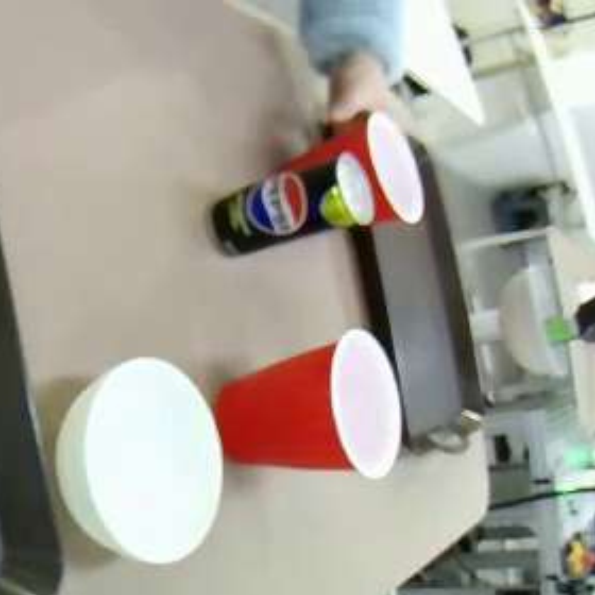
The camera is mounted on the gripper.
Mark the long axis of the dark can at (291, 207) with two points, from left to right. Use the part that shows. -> (211, 230) and (371, 186)
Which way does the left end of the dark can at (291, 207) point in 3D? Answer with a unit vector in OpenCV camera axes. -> (-0.87, 0.19, 0.45)
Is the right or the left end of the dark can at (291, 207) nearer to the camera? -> Right
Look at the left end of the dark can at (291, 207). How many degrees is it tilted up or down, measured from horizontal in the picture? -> Down by 15 degrees
